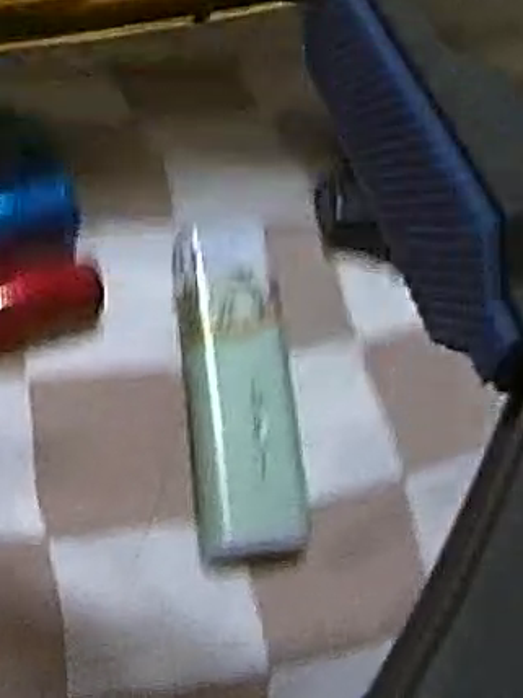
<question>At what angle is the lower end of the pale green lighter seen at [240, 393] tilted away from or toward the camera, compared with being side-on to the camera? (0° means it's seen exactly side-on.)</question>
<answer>toward by 18°</answer>
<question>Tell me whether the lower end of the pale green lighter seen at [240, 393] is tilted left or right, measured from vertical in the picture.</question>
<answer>right</answer>
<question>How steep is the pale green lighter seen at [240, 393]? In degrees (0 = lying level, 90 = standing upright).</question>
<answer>2°</answer>
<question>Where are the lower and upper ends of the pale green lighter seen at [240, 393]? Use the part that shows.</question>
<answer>[263, 565] and [212, 217]</answer>
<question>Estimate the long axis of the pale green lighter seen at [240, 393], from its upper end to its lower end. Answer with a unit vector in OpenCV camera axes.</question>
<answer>[0.18, 0.93, -0.33]</answer>
